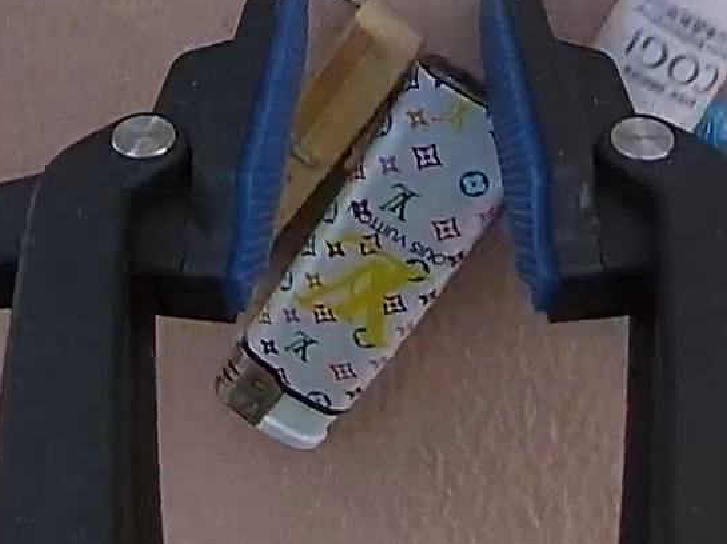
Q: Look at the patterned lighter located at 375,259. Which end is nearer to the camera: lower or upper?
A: Upper.
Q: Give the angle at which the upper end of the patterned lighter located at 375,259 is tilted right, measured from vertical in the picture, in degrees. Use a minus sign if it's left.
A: 30
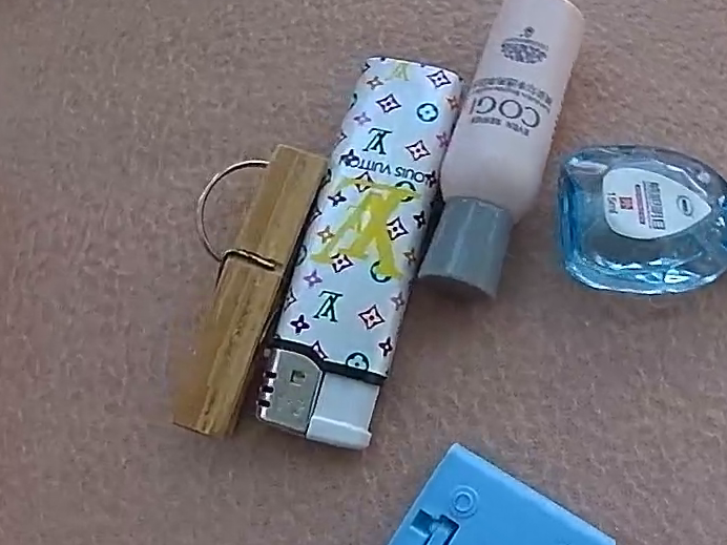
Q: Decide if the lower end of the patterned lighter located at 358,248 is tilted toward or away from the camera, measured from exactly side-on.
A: Toward.
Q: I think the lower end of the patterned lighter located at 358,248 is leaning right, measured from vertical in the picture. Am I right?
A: No.
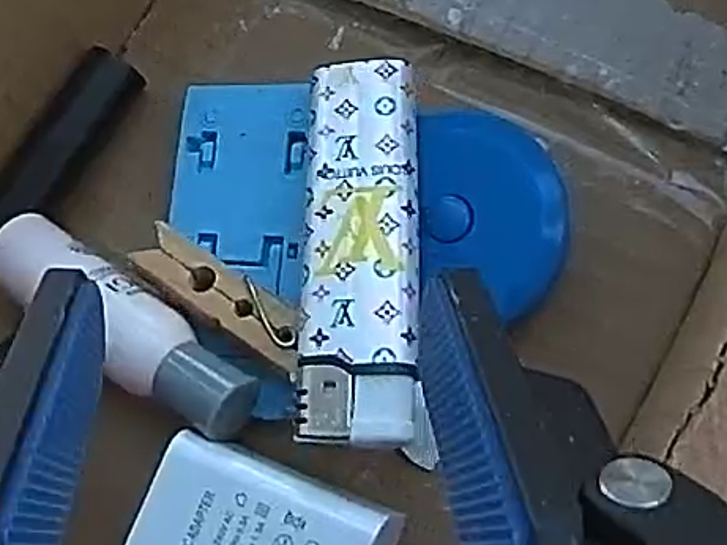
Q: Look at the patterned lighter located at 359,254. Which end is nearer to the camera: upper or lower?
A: Lower.
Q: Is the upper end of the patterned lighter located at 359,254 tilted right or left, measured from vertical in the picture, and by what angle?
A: 1 degree right.
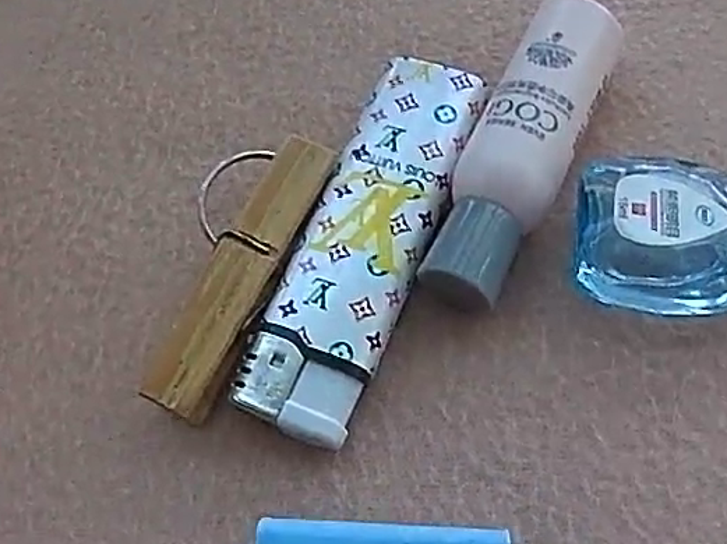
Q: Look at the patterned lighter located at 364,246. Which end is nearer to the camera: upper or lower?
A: Lower.
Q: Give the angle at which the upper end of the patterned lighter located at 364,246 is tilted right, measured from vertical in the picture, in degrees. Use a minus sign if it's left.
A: 24
